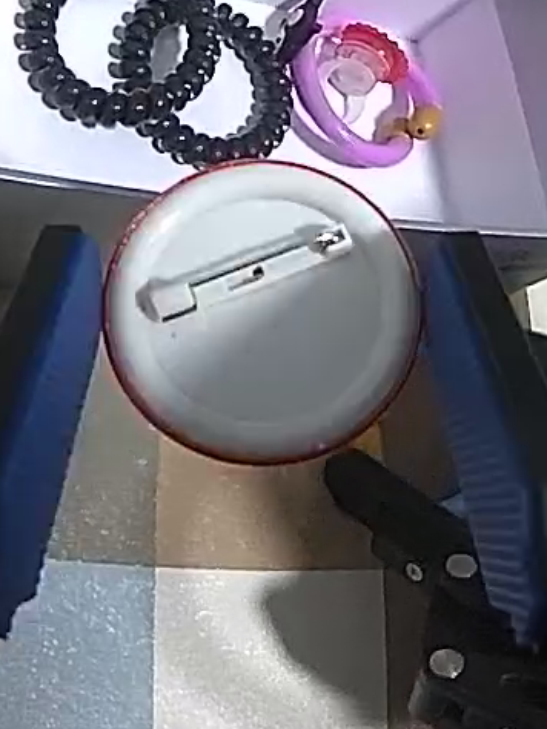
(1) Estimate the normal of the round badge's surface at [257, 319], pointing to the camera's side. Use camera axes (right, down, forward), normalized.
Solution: (-0.01, -0.13, -0.99)
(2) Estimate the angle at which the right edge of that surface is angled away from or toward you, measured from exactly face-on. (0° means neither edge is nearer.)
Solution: Toward by 2 degrees.
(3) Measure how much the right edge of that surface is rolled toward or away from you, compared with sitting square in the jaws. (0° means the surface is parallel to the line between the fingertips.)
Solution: Toward by 2 degrees.
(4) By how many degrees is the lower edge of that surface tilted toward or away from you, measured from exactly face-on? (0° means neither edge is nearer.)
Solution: Toward by 10 degrees.
